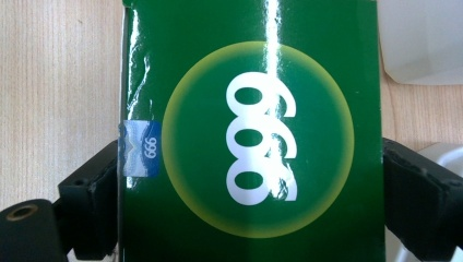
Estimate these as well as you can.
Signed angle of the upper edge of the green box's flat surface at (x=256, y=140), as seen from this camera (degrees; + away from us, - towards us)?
1
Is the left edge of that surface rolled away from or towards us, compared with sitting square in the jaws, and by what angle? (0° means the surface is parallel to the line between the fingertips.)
3° towards.
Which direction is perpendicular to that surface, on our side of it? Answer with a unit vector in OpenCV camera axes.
[0.07, -0.05, -1.00]
